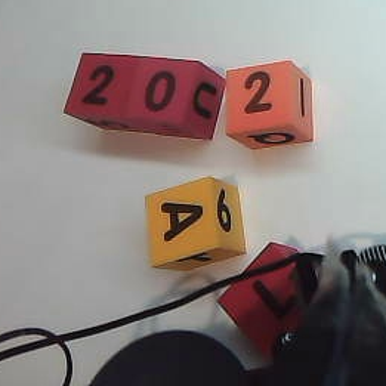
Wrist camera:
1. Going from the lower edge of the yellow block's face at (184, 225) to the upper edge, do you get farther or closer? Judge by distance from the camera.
Farther
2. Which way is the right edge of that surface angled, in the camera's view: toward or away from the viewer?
Toward the viewer
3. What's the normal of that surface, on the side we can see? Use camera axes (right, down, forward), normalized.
[-0.45, -0.17, -0.88]
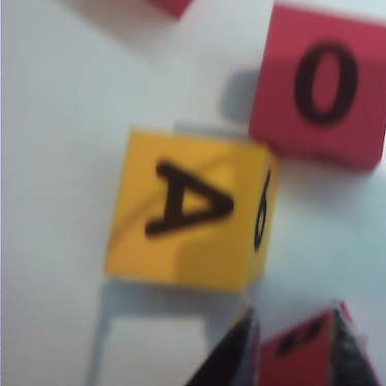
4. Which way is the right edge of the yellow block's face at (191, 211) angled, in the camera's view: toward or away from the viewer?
Toward the viewer
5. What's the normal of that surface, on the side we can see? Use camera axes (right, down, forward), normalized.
[-0.29, -0.02, -0.96]
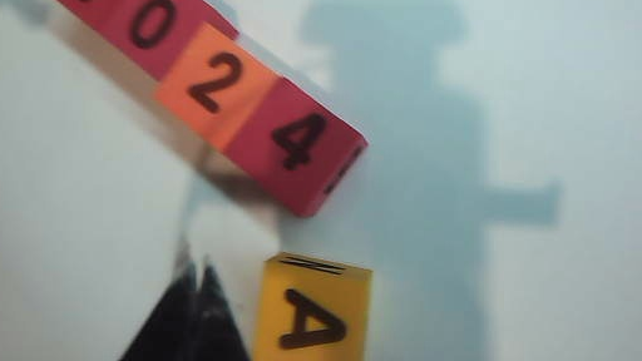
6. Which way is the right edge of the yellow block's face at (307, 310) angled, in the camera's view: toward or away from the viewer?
Toward the viewer
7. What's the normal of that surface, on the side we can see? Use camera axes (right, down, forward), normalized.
[-0.12, 0.00, -0.99]
